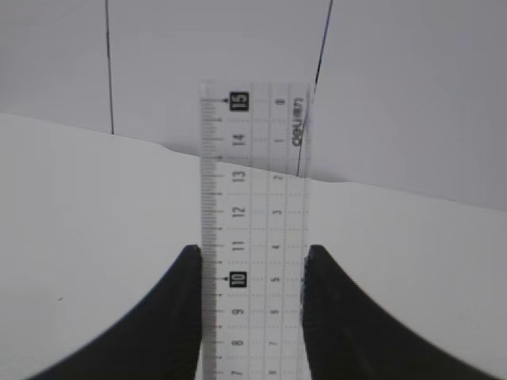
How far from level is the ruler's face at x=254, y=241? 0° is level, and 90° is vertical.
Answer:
76 deg
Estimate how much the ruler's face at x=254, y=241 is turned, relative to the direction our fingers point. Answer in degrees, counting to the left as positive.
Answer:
-1
